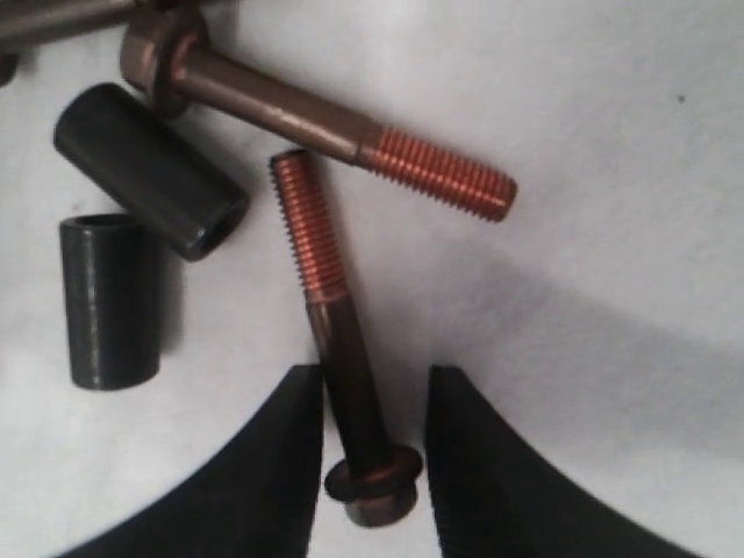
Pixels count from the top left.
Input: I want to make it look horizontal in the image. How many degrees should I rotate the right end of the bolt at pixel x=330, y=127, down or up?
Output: Turn it 23 deg up.
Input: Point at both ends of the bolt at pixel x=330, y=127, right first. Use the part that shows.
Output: x=512, y=203 and x=124, y=41
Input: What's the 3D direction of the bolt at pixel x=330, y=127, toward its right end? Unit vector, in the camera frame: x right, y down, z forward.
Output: x=0.92, y=0.39, z=-0.02
